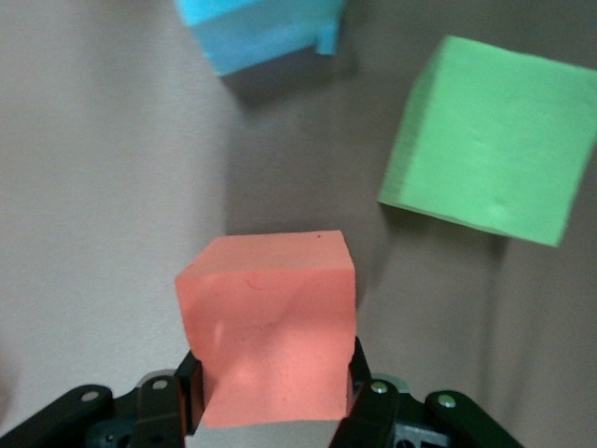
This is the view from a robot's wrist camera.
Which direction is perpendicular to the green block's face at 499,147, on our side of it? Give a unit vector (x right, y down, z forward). (-0.07, 0.12, -0.99)
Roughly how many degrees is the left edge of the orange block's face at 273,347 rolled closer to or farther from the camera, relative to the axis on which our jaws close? 1° closer to the camera
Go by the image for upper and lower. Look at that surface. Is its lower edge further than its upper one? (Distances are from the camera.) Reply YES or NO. YES
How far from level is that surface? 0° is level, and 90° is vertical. 4°
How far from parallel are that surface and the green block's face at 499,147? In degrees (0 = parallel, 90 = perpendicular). 6°
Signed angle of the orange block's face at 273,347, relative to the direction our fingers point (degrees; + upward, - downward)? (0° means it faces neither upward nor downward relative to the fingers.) -7
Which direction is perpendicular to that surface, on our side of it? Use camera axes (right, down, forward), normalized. (0.01, 0.19, -0.98)
